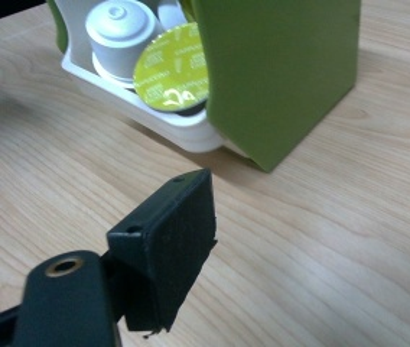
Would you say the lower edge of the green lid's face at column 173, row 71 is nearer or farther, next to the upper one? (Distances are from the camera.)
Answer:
nearer
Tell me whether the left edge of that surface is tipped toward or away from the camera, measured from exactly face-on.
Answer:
away
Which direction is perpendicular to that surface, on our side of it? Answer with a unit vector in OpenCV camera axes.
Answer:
(-0.48, -0.33, -0.82)
